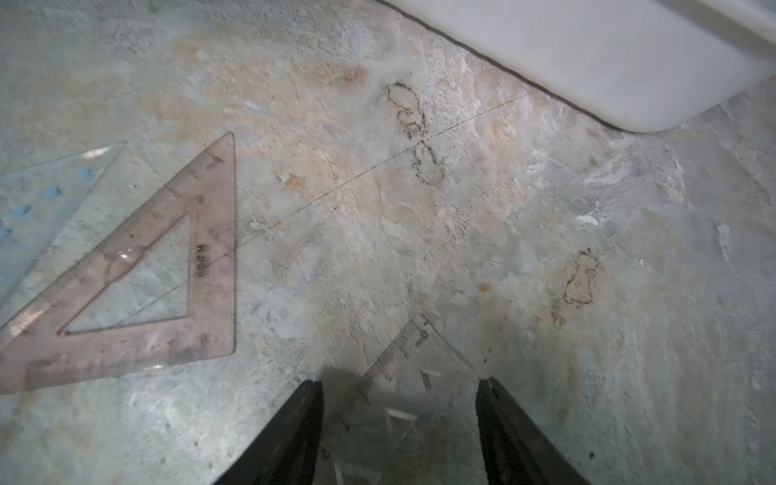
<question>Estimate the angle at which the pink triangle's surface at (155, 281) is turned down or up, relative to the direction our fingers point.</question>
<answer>43 degrees up</answer>
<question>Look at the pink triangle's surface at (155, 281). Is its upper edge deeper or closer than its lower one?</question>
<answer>deeper</answer>
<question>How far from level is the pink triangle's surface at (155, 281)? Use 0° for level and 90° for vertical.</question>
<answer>0 degrees</answer>
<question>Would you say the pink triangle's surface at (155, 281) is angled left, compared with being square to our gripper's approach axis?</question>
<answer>no</answer>
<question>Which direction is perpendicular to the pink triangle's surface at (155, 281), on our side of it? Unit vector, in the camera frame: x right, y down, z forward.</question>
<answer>[0.15, -0.26, -0.95]</answer>
